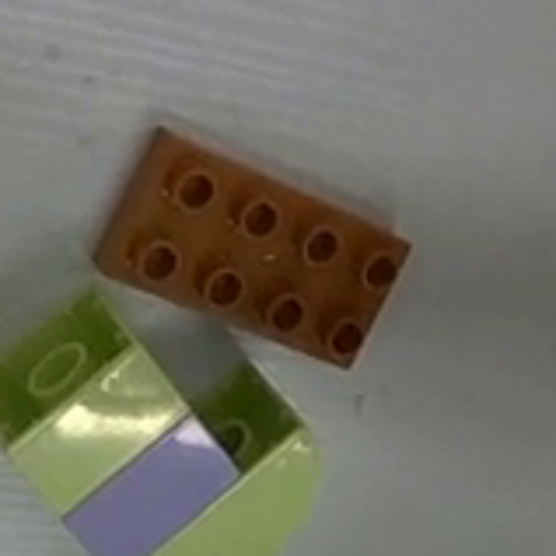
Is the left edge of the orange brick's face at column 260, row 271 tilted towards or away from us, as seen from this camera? towards us
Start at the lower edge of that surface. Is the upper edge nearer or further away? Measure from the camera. nearer
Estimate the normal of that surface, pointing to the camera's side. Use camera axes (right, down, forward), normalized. (0.39, 0.31, -0.86)
